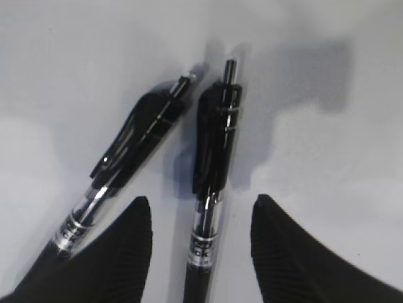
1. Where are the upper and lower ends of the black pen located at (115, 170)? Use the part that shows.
(185, 70) and (30, 293)
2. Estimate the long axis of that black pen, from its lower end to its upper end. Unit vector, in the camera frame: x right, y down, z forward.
x=0.59, y=-0.76, z=-0.29
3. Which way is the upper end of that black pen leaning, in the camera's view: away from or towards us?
Towards us.
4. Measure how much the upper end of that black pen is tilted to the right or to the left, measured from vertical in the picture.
To the right by 35°.
